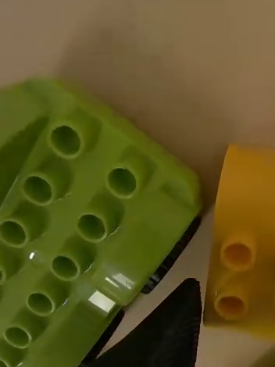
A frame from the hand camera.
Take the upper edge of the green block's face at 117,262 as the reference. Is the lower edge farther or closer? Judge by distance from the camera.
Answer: farther
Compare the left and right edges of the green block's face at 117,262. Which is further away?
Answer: left
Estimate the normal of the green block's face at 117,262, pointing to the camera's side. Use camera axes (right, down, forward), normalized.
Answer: [-0.40, 0.24, -0.88]
